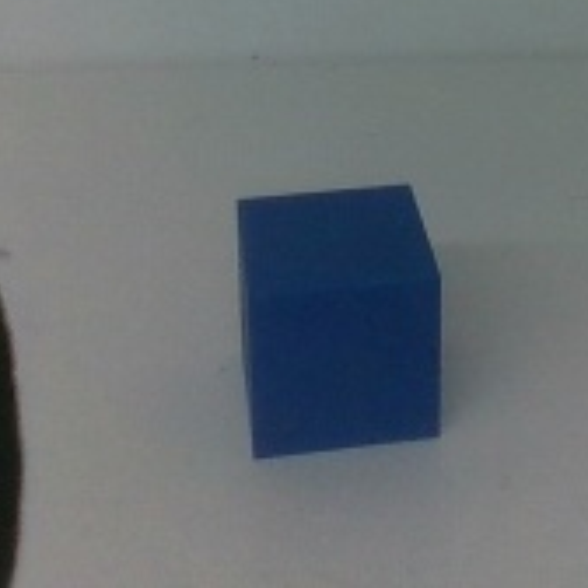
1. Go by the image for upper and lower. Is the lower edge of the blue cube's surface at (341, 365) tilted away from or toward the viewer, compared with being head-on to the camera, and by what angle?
Away by 41°
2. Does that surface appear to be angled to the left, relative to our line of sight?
Nope
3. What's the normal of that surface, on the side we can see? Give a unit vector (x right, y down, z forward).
[0.13, 0.62, -0.78]
